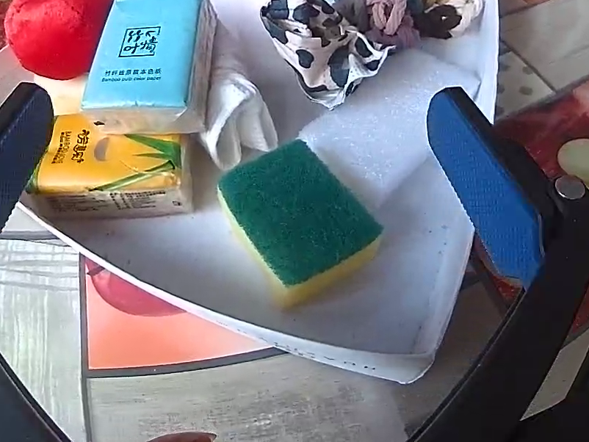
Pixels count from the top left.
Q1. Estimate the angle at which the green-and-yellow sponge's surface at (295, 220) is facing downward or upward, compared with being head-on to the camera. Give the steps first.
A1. Normal (right, down, forward): (-0.02, -0.46, -0.89)
Result: 27° upward

